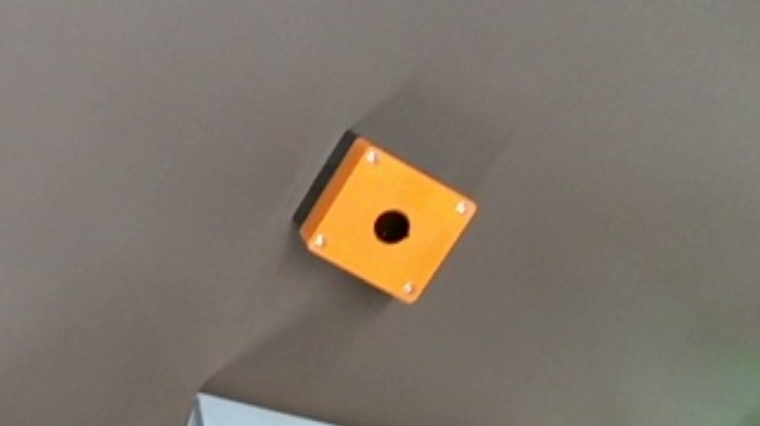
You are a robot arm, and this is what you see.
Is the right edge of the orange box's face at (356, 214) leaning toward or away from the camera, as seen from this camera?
Away
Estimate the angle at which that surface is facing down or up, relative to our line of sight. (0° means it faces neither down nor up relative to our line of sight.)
15° down
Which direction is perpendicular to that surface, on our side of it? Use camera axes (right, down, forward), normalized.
(0.25, 0.26, -0.93)
